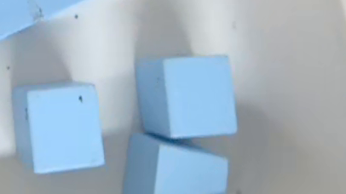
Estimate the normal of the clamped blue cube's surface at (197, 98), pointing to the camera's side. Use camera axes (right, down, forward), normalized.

(0.42, 0.04, -0.91)

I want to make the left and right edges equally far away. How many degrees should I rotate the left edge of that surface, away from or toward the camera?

turn it 27 degrees away from the camera

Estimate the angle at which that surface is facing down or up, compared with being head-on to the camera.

3 degrees down

